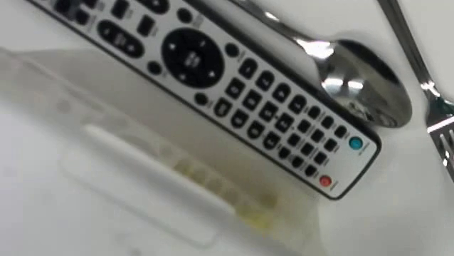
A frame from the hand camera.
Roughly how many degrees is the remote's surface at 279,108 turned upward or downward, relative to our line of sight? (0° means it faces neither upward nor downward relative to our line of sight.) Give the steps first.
Normal (right, down, forward): x=-0.24, y=0.33, z=-0.91
Result: 17° down.
